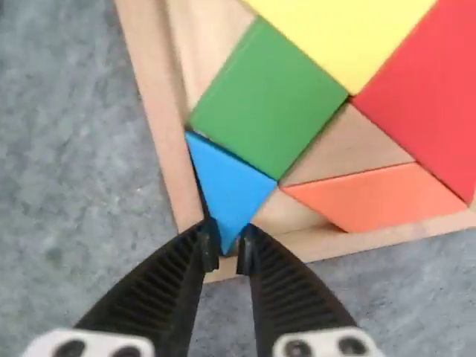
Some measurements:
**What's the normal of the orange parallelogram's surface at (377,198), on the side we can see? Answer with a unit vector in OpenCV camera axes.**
[0.08, 0.51, -0.85]

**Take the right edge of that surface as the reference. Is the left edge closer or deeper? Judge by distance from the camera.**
Closer

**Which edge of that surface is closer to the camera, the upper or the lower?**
Upper

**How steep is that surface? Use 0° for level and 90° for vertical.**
8°

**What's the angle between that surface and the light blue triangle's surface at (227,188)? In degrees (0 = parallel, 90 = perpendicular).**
2°

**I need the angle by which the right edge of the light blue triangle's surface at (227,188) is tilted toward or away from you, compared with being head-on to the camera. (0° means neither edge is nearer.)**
2° away

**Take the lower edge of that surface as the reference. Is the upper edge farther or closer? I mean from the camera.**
Closer

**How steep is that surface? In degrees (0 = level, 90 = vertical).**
8°

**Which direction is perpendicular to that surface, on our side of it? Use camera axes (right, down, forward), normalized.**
[0.06, 0.50, -0.87]

